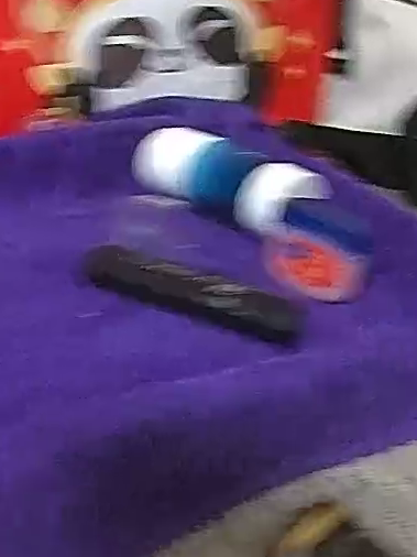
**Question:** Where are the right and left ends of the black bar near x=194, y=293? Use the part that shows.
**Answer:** x=303, y=332 and x=82, y=261

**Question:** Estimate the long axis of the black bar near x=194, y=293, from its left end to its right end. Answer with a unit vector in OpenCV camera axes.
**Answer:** (0.90, 0.28, -0.33)

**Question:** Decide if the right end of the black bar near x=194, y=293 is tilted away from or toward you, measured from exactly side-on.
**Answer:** Toward

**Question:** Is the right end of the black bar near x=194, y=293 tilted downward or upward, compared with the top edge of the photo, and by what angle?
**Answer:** 18° down

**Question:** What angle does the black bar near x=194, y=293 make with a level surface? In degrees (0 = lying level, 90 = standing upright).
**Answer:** 1°

